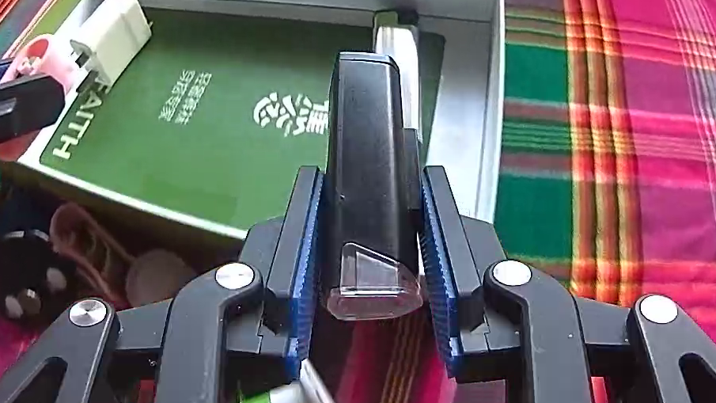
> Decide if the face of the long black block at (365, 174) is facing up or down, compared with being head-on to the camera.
up
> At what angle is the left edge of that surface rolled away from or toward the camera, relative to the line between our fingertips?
toward by 3°
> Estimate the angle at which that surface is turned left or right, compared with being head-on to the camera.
right by 4°
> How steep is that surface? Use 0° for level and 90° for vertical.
7°
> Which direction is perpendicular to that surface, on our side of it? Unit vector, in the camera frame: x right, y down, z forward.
[0.04, -0.41, -0.91]
